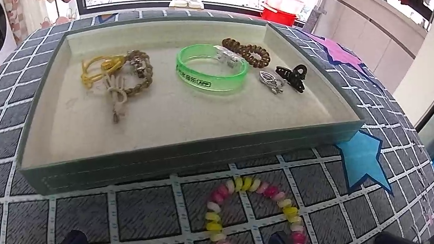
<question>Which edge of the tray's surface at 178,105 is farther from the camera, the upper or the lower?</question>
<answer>Upper</answer>
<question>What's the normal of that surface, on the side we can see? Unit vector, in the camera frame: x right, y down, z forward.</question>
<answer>x=0.20, y=-0.69, z=-0.70</answer>
